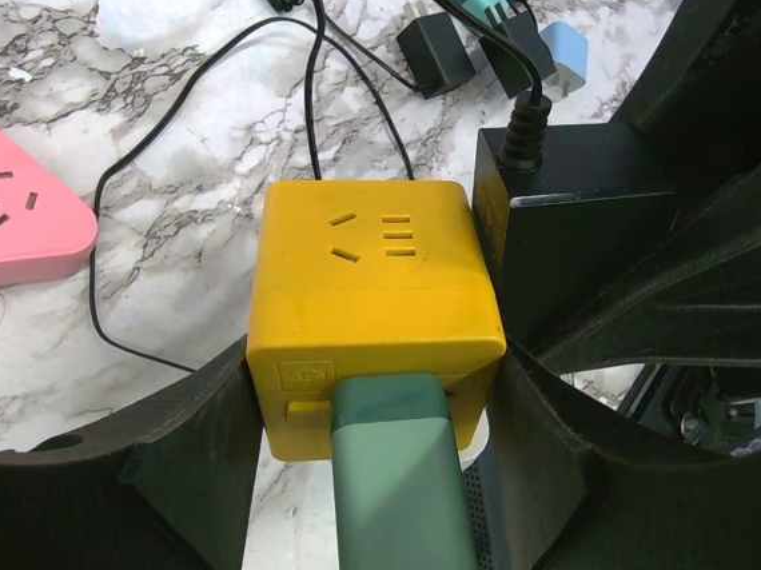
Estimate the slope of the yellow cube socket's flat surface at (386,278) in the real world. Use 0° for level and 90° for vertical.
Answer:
41 deg
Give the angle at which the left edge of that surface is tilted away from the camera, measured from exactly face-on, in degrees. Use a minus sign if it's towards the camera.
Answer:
-4
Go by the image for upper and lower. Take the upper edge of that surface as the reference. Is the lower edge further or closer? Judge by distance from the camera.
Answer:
closer
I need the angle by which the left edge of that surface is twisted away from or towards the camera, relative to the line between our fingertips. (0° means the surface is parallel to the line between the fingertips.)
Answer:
4 deg towards the camera
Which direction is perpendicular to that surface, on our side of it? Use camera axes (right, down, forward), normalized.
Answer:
[0.04, -0.65, -0.76]
